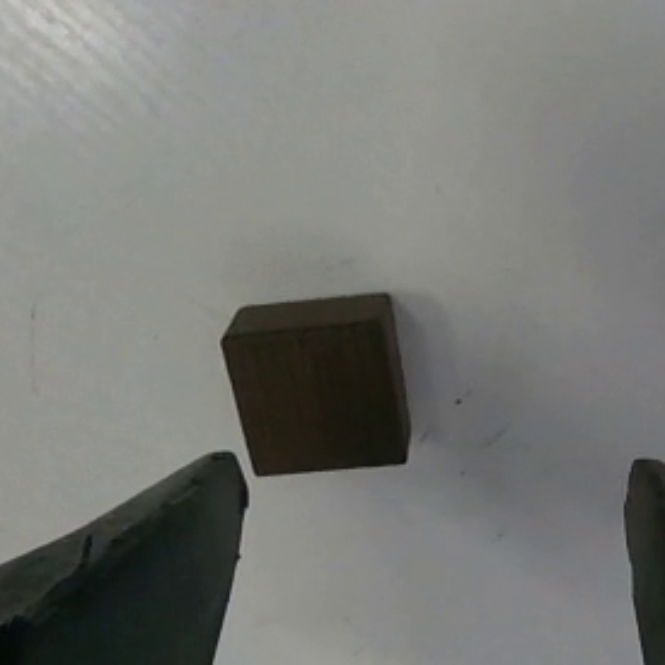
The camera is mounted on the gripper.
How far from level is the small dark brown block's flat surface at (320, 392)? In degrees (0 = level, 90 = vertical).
1 deg

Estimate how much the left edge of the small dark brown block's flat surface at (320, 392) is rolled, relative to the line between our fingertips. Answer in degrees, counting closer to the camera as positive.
0

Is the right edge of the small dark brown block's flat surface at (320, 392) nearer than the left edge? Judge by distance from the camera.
Yes

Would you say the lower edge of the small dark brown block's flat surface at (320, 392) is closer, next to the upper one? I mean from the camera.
No

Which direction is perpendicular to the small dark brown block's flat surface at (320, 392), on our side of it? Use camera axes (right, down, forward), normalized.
[-0.13, 0.42, -0.90]

